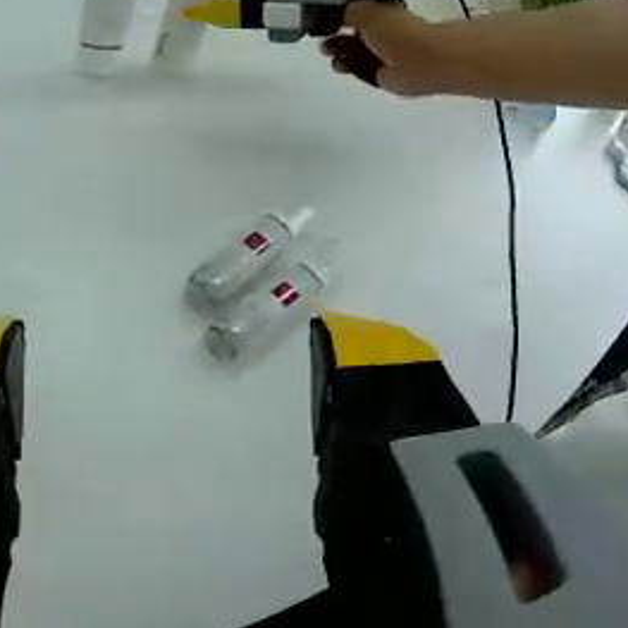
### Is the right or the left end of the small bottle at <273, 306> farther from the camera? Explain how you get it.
Ends: right <332, 257>; left <211, 353>
Axis, left to right (right, down, forward): [0.59, -0.54, 0.59]
Result: Right

